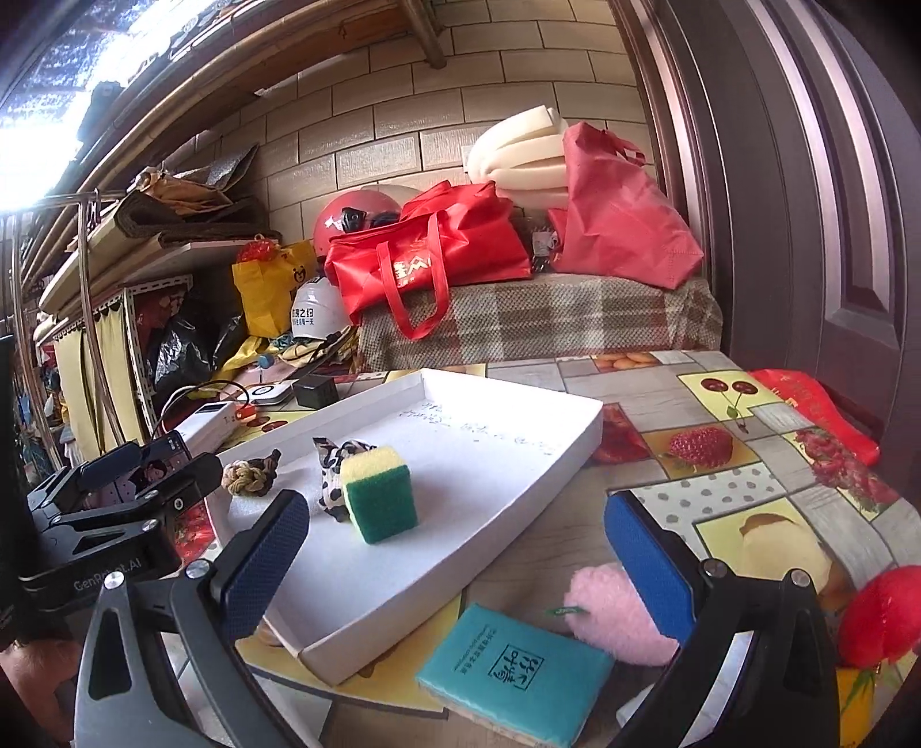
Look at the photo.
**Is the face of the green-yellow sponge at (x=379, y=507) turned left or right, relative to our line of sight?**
right

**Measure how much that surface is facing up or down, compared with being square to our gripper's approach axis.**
10° down

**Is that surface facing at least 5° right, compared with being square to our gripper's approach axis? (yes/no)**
yes

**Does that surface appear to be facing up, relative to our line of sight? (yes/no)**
no

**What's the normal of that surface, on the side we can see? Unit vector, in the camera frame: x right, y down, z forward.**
(0.46, 0.35, -0.82)

